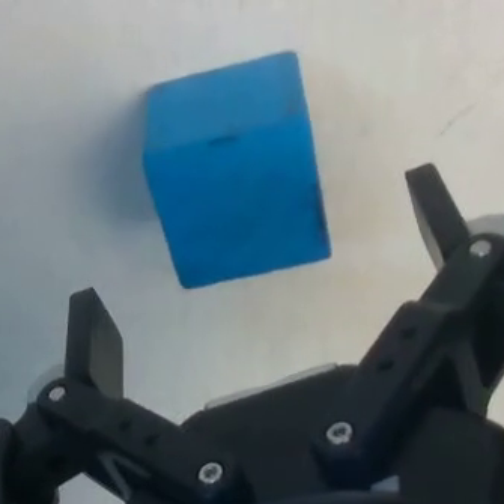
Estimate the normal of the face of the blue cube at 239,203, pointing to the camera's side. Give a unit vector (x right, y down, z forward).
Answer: (0.02, 0.53, -0.85)
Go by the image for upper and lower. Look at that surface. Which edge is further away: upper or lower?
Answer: Lower
